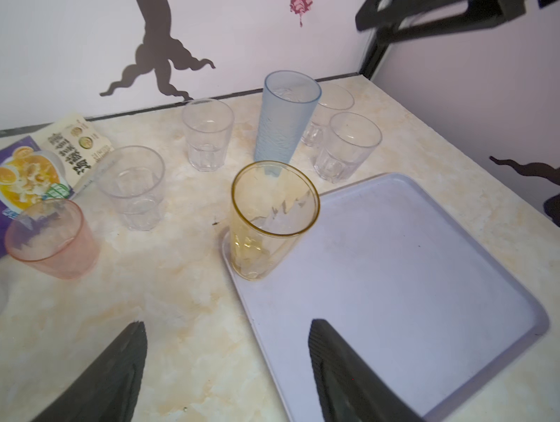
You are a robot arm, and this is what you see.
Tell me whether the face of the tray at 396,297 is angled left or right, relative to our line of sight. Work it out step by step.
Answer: Normal (right, down, forward): (0.25, -0.56, -0.79)
Result: Right.
